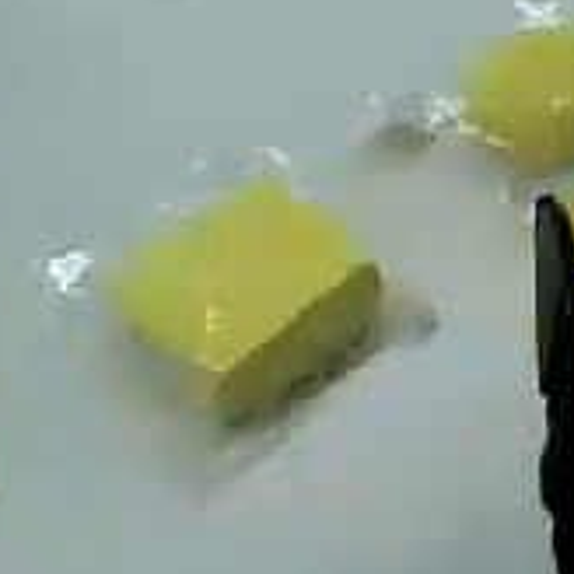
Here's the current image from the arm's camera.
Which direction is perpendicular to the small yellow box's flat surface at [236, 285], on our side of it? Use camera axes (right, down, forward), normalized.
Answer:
(-0.09, -0.59, -0.80)
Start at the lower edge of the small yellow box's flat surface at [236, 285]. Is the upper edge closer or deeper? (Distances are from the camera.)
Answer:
Deeper.
